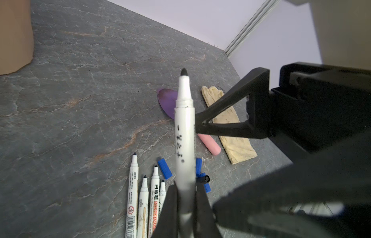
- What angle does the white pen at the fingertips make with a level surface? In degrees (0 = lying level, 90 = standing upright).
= 28 degrees
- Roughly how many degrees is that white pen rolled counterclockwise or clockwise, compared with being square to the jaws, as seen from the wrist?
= 1 degree counterclockwise
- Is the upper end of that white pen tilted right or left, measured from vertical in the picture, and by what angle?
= 1 degree left
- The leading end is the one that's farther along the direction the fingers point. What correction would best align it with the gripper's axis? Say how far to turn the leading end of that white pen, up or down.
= turn it 62 degrees down
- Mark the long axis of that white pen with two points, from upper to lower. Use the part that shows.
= x=184, y=68 and x=186, y=237
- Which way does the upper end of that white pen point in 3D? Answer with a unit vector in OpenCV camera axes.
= x=-0.01, y=-1.00, z=0.02
